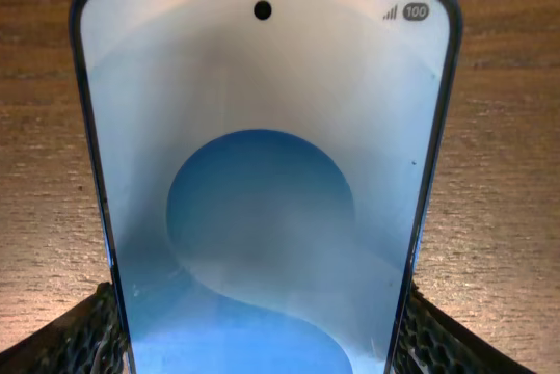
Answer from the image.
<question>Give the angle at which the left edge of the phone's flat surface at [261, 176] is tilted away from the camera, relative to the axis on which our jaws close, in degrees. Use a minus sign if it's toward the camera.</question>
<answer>1</answer>
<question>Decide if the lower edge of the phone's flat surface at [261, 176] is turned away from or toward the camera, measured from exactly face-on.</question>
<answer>Away</answer>
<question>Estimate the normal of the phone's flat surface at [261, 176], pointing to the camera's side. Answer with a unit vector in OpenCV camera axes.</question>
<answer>[0.02, 0.35, -0.93]</answer>
